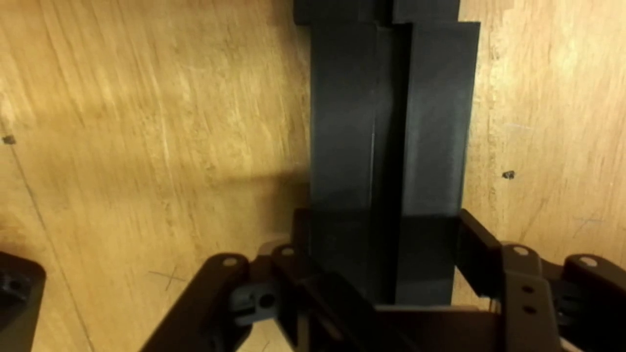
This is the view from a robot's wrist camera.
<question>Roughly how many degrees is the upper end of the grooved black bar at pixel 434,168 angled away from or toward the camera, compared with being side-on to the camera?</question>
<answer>15° toward</answer>
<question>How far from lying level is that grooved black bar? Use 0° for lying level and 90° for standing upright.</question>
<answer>2°</answer>
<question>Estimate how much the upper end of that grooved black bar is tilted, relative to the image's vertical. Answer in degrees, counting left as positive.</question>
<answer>-5</answer>
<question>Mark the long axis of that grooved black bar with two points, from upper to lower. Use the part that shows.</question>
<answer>448,22 and 421,308</answer>
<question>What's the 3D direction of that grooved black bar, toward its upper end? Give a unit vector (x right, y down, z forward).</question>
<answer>[0.00, -0.97, -0.26]</answer>
